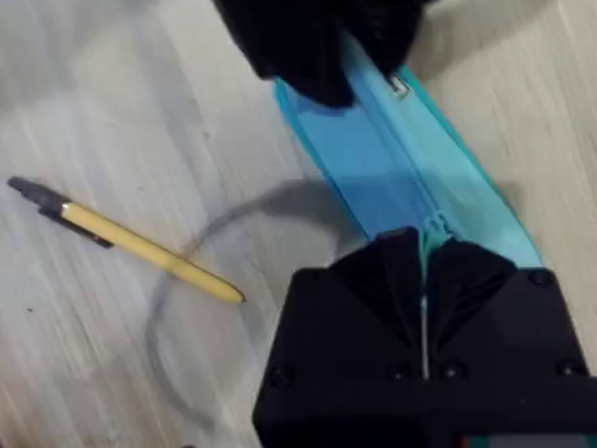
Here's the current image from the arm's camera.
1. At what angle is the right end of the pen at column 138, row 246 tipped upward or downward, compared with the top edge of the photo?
26° downward
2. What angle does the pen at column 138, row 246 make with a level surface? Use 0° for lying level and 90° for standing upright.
1°
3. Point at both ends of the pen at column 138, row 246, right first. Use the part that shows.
column 244, row 299 and column 7, row 181
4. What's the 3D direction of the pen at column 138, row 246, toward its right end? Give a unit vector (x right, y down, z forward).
[0.87, 0.48, -0.04]
